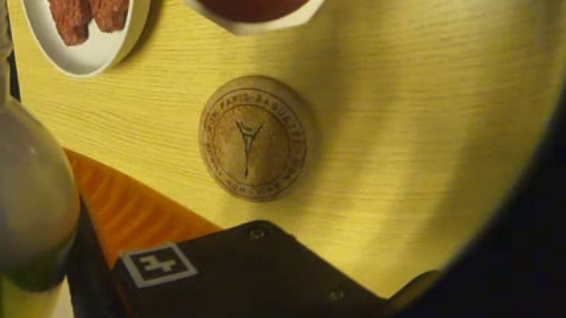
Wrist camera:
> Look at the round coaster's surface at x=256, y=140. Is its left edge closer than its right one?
no
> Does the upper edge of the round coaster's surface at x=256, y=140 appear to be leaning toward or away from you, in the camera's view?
toward
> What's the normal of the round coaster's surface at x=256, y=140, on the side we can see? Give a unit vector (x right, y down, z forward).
(-0.51, 0.39, -0.77)
